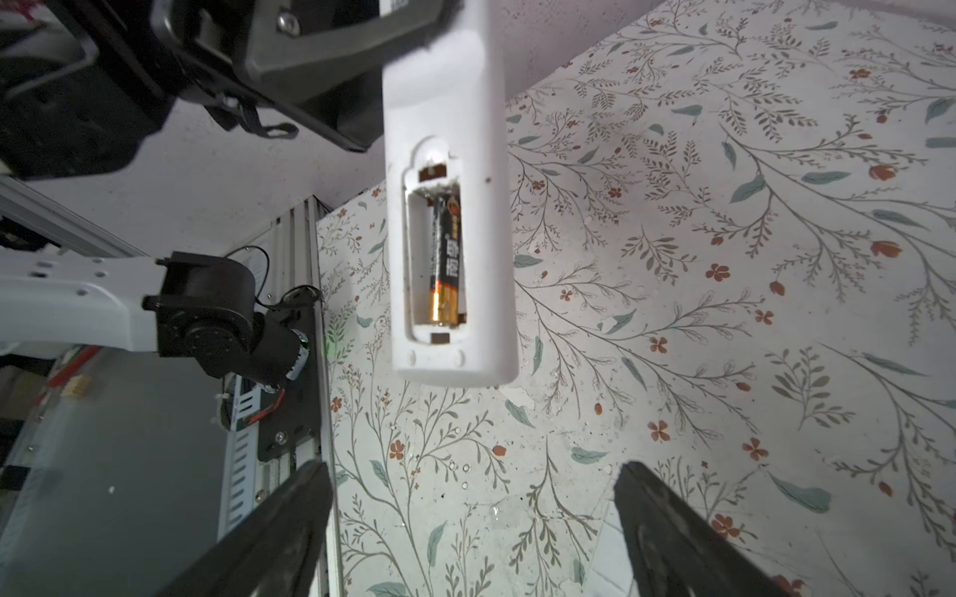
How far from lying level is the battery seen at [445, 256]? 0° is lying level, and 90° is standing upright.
24 deg
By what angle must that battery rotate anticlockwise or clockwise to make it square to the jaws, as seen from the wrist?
turn it 1 deg anticlockwise
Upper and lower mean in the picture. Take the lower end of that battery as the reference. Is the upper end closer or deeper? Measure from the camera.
deeper
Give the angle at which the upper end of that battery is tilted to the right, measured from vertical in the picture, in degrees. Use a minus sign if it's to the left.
1
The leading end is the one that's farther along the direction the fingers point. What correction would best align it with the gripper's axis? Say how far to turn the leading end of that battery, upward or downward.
turn it 55 deg downward
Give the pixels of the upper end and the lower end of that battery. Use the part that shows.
[447, 184] and [444, 326]
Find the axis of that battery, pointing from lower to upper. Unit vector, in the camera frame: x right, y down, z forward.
(0.01, -0.99, 0.12)
